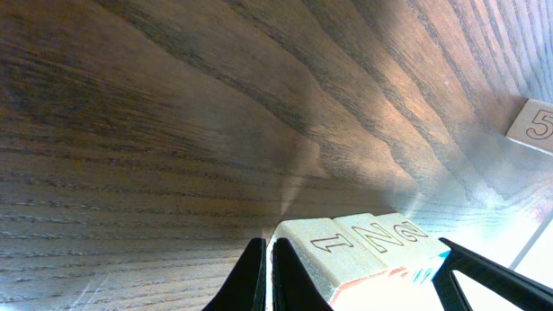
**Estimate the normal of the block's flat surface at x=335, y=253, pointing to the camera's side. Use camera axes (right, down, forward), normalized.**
x=0.35, y=-0.89, z=-0.30

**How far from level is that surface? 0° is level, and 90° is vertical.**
90 deg

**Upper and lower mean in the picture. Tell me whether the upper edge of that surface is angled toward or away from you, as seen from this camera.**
away

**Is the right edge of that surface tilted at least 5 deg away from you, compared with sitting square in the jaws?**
yes

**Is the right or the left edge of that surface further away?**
right

